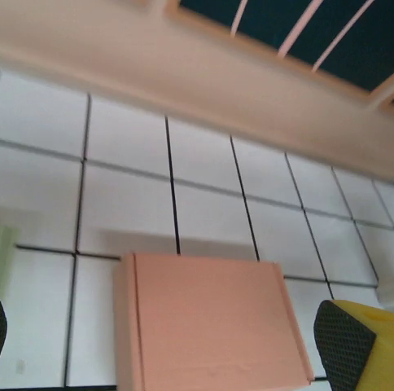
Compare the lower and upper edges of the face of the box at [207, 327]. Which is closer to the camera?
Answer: Lower
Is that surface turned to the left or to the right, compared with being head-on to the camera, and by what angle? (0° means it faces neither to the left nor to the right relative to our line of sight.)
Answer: Right by 32°
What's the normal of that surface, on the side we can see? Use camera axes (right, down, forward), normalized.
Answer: [0.49, -0.52, -0.70]
